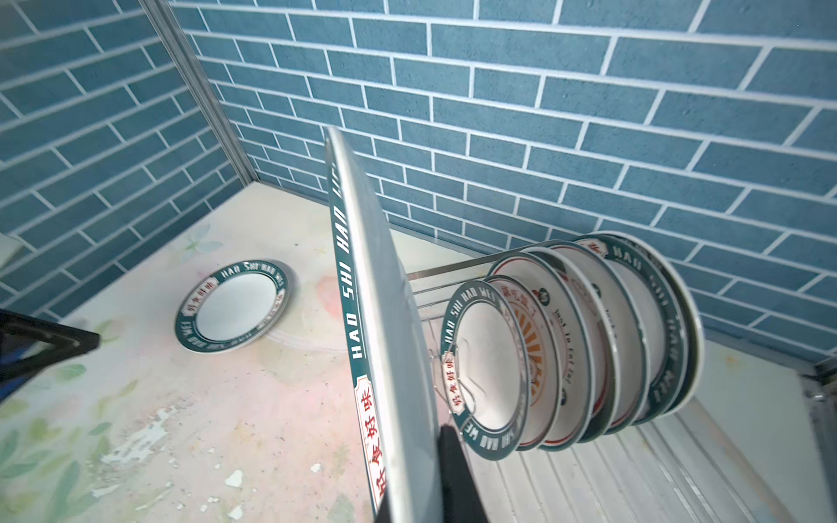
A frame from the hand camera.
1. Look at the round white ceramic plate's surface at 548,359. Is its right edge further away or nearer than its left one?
nearer
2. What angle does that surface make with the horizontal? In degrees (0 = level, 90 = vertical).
59 degrees
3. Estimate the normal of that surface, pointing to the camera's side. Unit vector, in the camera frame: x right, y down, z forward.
(-0.86, -0.14, -0.50)
